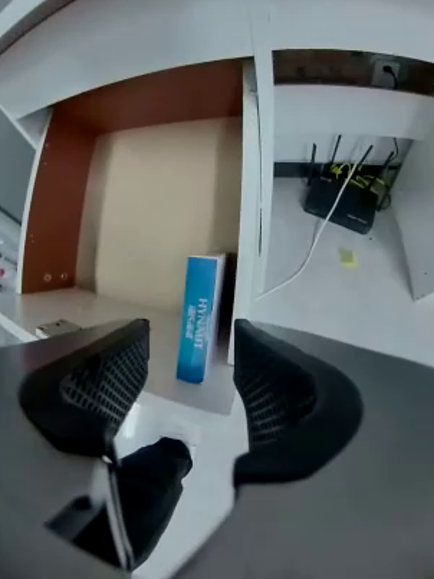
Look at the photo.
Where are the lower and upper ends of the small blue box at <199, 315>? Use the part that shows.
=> <191, 383> and <206, 252>
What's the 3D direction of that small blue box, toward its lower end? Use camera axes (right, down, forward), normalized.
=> [-0.10, 0.96, 0.25]
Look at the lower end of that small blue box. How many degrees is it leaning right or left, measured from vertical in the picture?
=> 6° left
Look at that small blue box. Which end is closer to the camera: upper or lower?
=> the upper end
